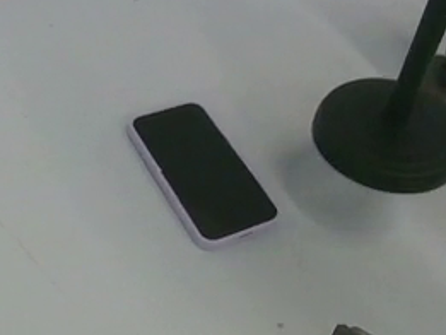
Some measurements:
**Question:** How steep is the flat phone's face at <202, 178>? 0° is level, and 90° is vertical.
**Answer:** 1°.

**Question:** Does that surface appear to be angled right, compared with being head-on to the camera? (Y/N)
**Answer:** Y

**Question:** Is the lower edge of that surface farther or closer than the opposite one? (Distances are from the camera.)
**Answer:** Closer.

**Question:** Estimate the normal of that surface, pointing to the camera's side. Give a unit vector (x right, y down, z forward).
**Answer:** [0.16, -0.67, -0.72]

